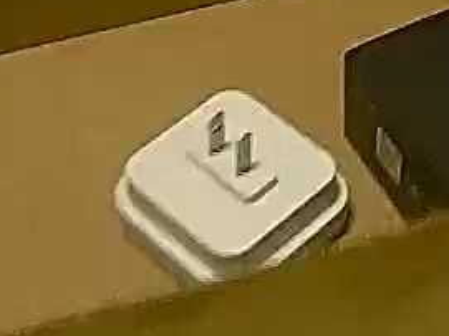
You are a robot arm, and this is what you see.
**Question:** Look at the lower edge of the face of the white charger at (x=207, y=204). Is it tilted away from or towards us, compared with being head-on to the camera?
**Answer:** Towards

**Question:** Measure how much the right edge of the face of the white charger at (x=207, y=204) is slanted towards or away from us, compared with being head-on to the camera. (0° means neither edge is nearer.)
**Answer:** Towards by 5°

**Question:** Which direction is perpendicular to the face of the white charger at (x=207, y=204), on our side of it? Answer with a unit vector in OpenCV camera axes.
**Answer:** [-0.06, -0.59, -0.81]

